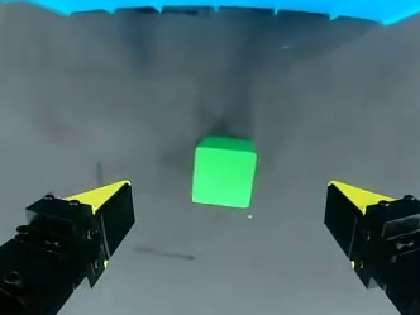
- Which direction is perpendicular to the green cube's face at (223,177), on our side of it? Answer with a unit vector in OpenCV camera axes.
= x=-0.10, y=0.24, z=-0.96
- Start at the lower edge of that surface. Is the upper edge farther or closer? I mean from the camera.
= closer
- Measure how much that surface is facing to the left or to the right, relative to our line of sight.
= to the left by 3 deg
